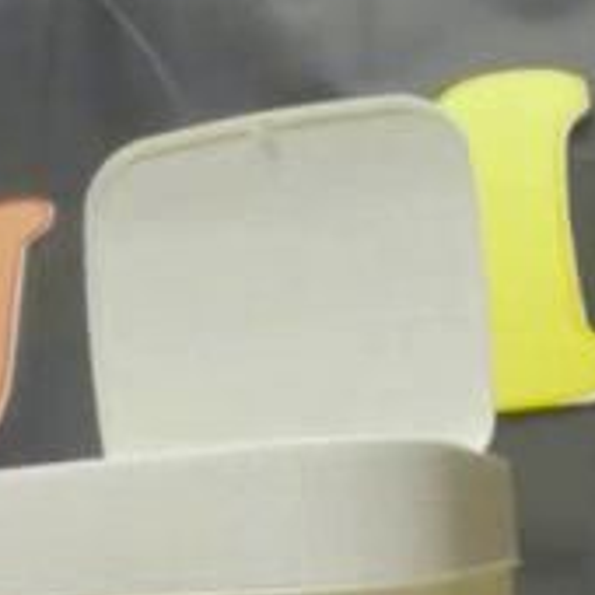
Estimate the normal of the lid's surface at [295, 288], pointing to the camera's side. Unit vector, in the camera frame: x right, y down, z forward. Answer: (-0.35, -0.14, -0.92)
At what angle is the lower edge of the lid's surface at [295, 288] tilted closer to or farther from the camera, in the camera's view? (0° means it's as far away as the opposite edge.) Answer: closer to the camera by 9 degrees
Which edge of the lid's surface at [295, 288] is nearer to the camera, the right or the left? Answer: the right edge
